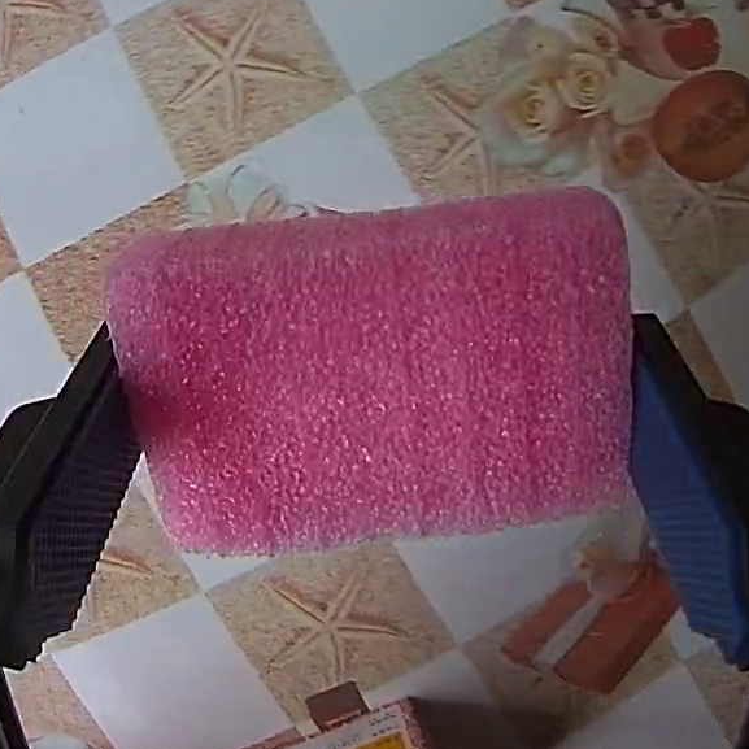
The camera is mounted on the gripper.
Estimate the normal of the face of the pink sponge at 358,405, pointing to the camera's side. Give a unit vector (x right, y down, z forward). [0.03, 0.35, -0.94]
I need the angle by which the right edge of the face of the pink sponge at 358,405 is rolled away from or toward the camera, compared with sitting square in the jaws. Away from the camera by 1 degree.
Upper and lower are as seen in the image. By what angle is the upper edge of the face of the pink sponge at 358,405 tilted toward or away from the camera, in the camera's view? Toward the camera by 23 degrees.
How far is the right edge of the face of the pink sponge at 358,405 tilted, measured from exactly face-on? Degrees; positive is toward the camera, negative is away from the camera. -1
